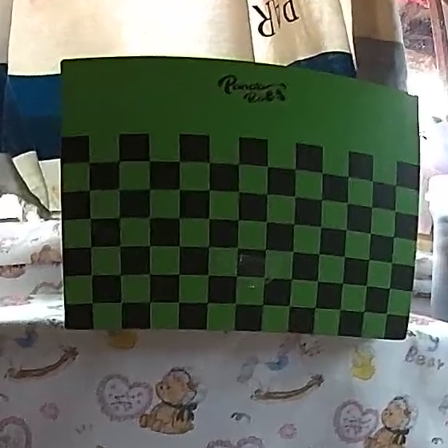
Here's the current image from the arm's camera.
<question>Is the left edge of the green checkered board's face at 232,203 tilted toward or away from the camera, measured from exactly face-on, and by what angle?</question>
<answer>10 degrees toward the camera.</answer>
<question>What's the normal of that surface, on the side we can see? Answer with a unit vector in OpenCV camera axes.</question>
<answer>[0.16, 0.02, -0.99]</answer>
